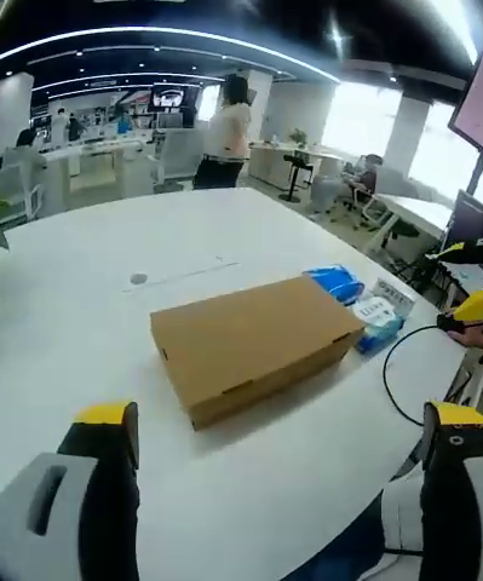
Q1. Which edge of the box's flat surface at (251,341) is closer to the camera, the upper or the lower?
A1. Lower.

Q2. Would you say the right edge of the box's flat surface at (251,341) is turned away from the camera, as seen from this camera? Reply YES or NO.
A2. YES

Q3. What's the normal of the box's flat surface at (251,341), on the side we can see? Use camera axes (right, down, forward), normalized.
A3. x=0.13, y=-0.76, z=-0.64

